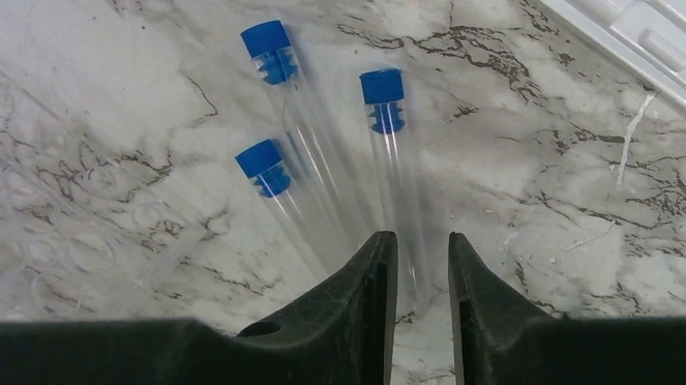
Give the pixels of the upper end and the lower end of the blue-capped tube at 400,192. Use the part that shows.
377,70 and 422,314
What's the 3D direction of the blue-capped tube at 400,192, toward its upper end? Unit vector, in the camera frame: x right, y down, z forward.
x=-0.21, y=-0.93, z=-0.31
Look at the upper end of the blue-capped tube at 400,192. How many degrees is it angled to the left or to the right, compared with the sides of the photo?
11 degrees left
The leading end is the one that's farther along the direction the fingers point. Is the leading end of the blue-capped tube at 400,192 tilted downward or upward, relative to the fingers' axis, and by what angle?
59 degrees up
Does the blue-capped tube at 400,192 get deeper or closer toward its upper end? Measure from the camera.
closer
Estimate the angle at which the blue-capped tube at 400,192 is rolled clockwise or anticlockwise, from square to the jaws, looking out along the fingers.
9 degrees anticlockwise
